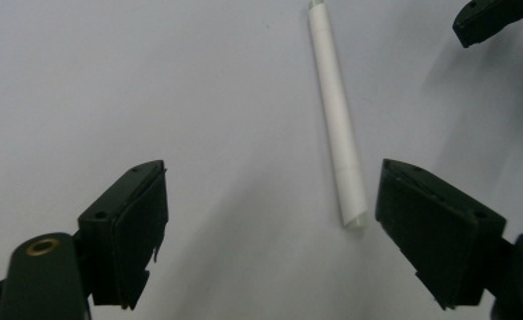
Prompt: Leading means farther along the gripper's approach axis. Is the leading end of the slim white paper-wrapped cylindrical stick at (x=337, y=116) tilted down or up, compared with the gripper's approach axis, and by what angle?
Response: 52° up

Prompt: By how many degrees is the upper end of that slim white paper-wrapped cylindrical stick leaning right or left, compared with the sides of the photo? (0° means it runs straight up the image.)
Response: 11° left

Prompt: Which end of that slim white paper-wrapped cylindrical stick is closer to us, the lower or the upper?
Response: lower

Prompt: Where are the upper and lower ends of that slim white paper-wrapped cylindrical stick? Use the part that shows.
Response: (x=313, y=0) and (x=358, y=227)

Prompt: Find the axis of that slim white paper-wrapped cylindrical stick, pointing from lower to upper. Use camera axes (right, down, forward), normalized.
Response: x=-0.08, y=-0.93, z=0.35

